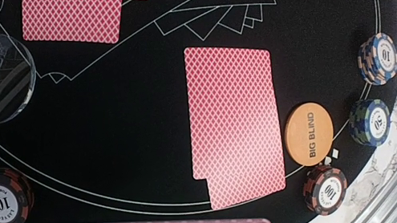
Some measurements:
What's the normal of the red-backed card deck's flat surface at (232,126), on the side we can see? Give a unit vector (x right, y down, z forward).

(0.28, 0.01, -0.96)

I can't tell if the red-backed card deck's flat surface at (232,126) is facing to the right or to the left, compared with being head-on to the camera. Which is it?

To the right

